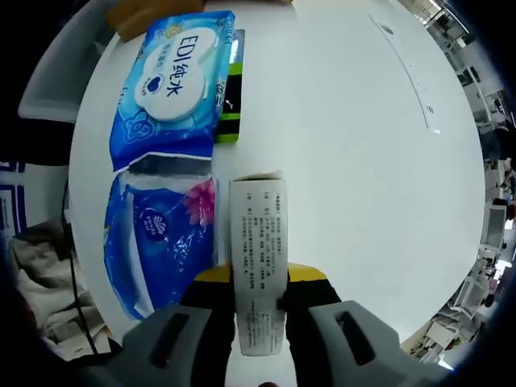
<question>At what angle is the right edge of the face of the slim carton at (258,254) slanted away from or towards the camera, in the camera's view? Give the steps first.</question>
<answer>Normal (right, down, forward): (0.04, -0.03, -1.00)
Result: 2° away from the camera</answer>
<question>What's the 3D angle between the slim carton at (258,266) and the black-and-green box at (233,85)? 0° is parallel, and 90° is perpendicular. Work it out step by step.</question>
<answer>Ends: lower (262,356); upper (255,173)
Axis, upper to lower (right, down, forward): (0.03, 1.00, -0.02)
Other ends: upper (241,29); lower (228,143)
Other axis, lower to upper: (0.02, -1.00, 0.01)
Result: 3°</answer>
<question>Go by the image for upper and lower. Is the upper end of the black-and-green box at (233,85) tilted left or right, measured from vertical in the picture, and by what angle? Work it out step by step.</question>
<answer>Ends: upper (241,29); lower (228,143)
Result: 6° right</answer>
